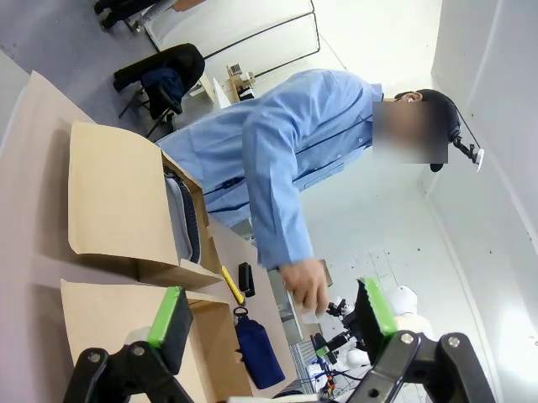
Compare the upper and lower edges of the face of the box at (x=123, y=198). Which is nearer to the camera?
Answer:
Lower
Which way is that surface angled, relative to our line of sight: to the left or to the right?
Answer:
Right
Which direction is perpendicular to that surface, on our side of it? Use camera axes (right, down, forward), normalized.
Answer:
x=0.82, y=-0.40, z=-0.42
